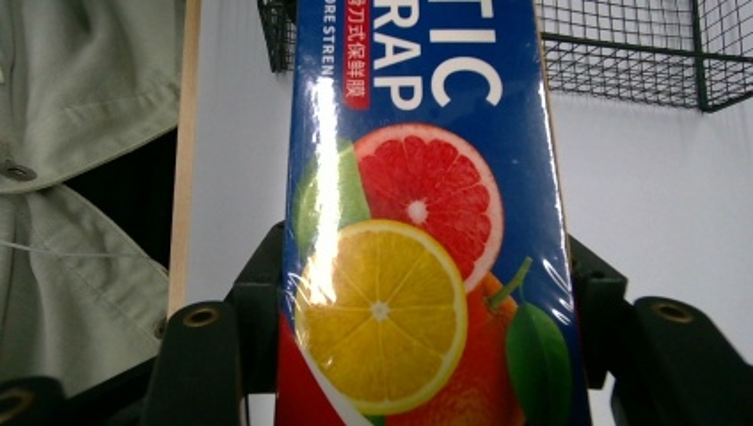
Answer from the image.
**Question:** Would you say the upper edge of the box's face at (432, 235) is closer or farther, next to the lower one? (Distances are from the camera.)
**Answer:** Farther

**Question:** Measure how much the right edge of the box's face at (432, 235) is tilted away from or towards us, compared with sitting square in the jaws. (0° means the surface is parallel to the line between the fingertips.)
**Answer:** 0°

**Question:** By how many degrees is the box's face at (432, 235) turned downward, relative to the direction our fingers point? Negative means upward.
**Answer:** -32

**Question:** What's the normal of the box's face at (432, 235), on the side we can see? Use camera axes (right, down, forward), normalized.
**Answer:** x=0.00, y=-0.24, z=-0.97

